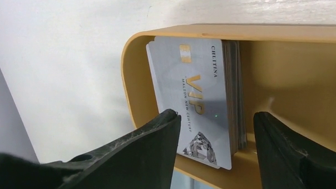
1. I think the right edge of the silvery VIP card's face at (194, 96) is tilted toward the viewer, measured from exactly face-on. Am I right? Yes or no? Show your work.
Normal (right, down, forward): x=-0.71, y=0.34, z=-0.61
Result: Yes
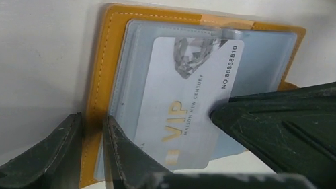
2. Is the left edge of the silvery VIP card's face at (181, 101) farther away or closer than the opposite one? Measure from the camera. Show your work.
Normal (right, down, forward): x=0.55, y=0.42, z=-0.72
Result: Closer
